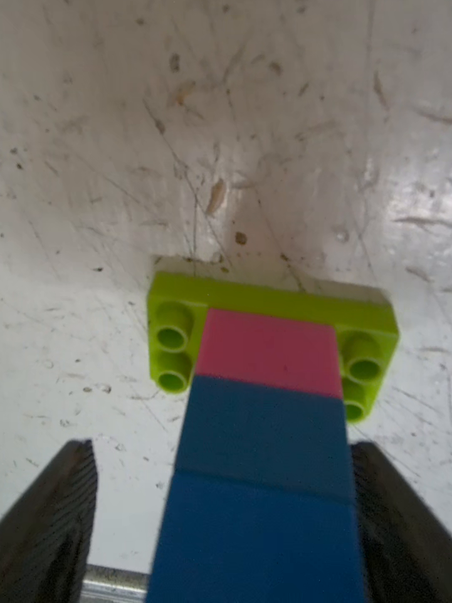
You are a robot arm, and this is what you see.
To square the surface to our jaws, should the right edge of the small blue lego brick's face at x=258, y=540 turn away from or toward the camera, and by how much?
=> Turn it 3° toward the camera.
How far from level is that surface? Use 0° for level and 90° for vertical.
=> 83°.
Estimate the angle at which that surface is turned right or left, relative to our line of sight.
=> 7° right.
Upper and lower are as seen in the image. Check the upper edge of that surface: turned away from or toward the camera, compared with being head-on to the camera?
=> Away from the camera.
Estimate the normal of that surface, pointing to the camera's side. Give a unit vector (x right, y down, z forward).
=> [0.05, -0.64, -0.76]
